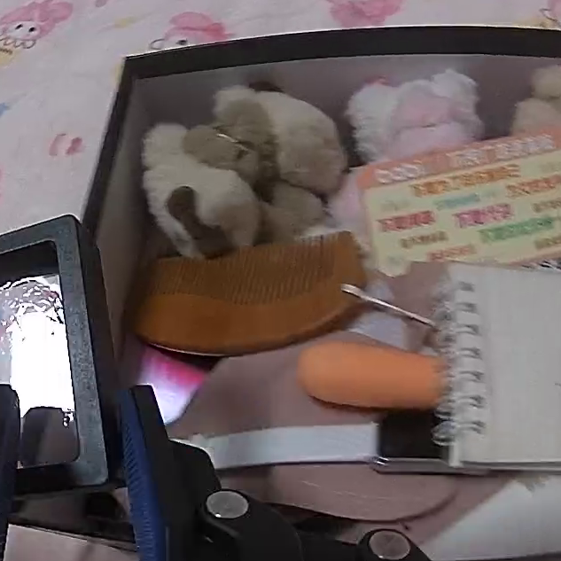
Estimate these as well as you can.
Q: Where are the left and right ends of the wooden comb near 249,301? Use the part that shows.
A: 131,320 and 366,280
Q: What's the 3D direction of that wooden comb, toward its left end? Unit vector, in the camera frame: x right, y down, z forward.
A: (-0.88, 0.16, 0.44)
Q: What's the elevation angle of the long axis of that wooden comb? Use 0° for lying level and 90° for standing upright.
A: 24 deg
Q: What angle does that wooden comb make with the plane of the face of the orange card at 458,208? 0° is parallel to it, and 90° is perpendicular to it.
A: 20 deg
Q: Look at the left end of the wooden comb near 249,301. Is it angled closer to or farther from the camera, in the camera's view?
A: farther from the camera
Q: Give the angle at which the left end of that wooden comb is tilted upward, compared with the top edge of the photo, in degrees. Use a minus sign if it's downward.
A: -10
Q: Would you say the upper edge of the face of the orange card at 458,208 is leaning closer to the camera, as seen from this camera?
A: no
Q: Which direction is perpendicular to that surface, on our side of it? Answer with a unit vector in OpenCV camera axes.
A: (-0.13, -0.14, -0.98)
